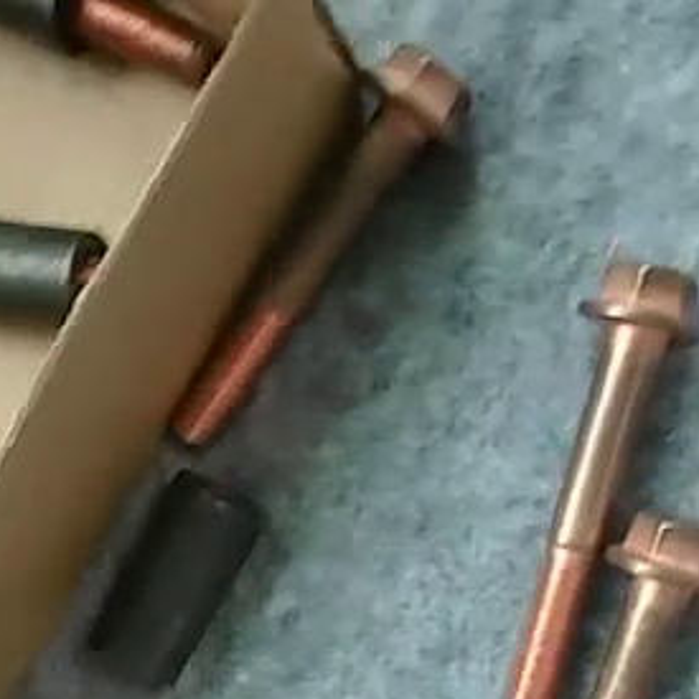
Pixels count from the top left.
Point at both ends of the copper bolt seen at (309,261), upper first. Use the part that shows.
(444,65) and (183,441)

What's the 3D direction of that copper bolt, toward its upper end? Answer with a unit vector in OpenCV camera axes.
(0.60, -0.80, -0.11)

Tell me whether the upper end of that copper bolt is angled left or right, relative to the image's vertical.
Right.

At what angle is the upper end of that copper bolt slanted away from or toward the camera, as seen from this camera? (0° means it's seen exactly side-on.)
4 degrees toward.

